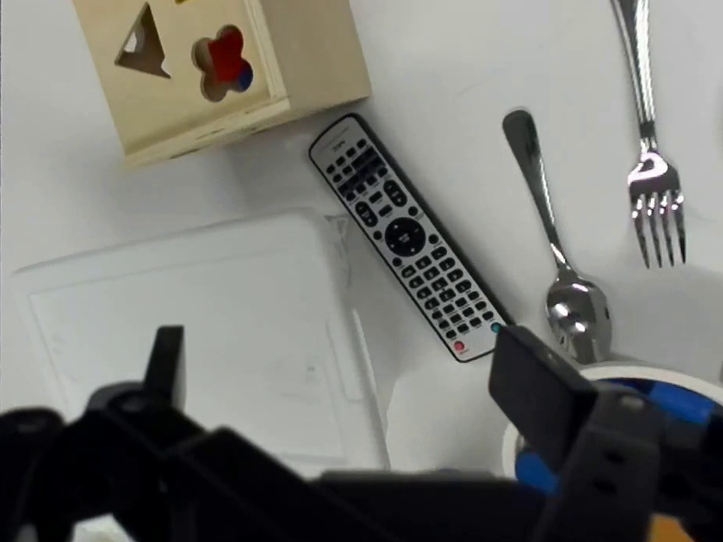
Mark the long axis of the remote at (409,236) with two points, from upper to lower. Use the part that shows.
(332,124) and (489,353)
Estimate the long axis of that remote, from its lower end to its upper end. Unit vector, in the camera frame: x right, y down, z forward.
[-0.55, -0.83, -0.07]
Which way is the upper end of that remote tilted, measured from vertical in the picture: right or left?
Left.
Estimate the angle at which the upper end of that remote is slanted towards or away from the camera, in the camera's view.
4° towards the camera.
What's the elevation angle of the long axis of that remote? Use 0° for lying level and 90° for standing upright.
0°.
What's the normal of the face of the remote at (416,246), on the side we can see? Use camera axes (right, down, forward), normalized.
[-0.32, 0.28, -0.90]
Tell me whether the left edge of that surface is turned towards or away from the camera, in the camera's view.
Away from the camera.
